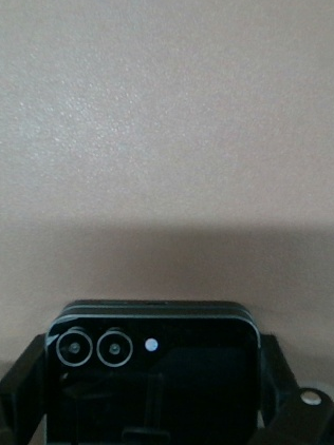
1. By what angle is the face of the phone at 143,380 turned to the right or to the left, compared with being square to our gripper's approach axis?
2° right
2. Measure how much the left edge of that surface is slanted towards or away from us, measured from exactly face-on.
3° away
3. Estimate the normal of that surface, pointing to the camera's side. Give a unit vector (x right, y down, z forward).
(0.00, 0.02, -1.00)
